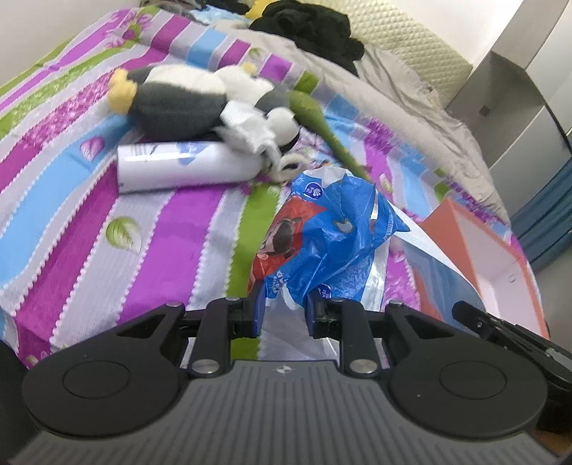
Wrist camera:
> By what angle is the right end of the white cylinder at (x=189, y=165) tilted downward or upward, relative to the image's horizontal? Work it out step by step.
Ends: right (x=262, y=163); left (x=117, y=170)
Result: 3° up
